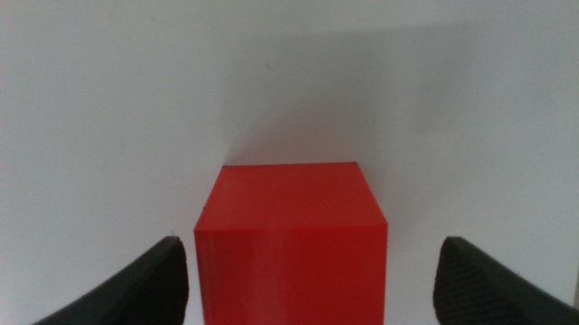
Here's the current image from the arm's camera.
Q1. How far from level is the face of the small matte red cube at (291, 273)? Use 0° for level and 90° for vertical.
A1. 3°

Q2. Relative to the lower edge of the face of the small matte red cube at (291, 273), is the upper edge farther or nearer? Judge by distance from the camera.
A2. nearer

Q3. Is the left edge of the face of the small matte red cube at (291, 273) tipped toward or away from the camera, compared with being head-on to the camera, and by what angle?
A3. 4° toward

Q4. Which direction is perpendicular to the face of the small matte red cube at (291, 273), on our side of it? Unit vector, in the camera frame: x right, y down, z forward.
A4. [0.05, 0.26, -0.96]

